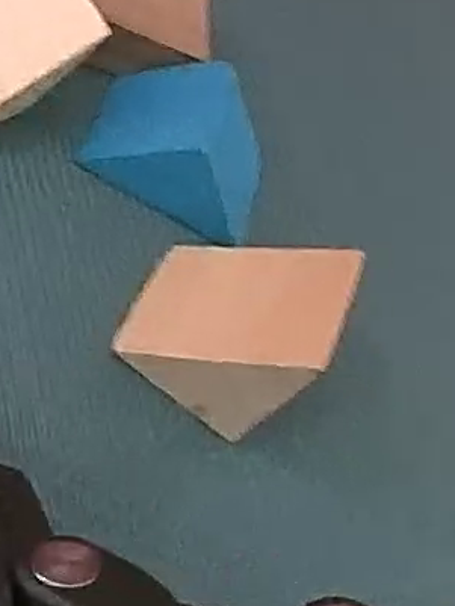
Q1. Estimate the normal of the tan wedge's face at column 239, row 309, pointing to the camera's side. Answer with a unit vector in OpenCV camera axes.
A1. (-0.24, -0.73, -0.64)

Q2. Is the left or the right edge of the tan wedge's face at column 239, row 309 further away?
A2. left

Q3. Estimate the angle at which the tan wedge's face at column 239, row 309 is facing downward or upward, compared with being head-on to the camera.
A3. 49 deg up

